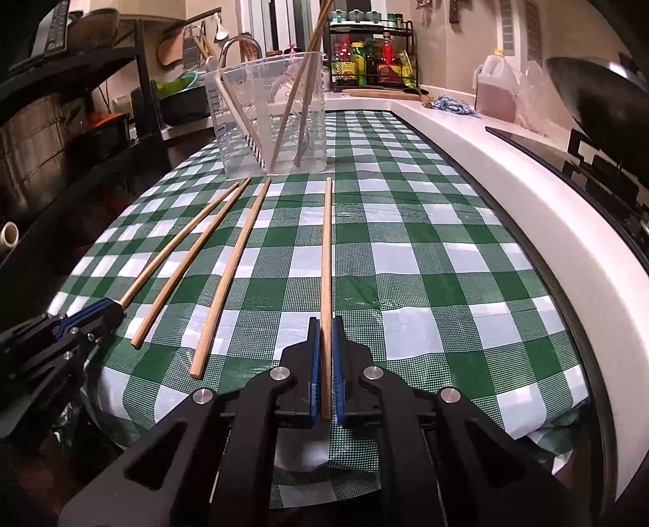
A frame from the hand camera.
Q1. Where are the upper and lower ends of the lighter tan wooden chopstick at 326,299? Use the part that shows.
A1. 327,177 and 325,420

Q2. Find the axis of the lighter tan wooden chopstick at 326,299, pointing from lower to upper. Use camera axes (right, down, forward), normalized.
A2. [0.01, -0.67, 0.74]

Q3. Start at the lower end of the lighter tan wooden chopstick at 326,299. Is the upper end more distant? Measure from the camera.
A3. yes

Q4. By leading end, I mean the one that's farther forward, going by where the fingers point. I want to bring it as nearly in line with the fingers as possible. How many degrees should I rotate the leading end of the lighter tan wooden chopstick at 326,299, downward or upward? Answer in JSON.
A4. {"turn": "down", "degrees": 28}

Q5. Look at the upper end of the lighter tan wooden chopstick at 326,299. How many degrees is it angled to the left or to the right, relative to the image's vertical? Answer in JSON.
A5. {"direction": "none", "degrees": 0}

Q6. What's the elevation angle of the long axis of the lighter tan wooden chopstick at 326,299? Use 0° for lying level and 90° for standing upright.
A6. 0 deg

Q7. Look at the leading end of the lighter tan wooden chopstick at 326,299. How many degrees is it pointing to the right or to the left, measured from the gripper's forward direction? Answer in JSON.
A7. {"direction": "right", "degrees": 1}

